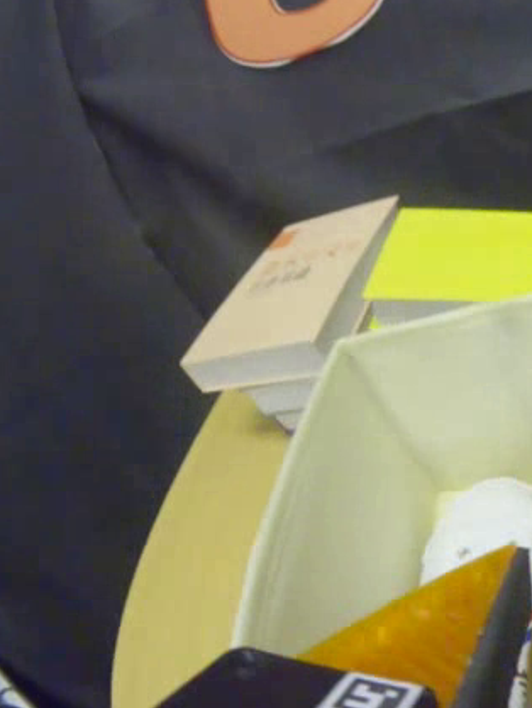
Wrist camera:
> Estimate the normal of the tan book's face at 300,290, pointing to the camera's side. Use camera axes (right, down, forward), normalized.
[-0.53, -0.70, -0.48]
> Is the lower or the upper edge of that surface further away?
the upper edge
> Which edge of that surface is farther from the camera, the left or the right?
the left edge
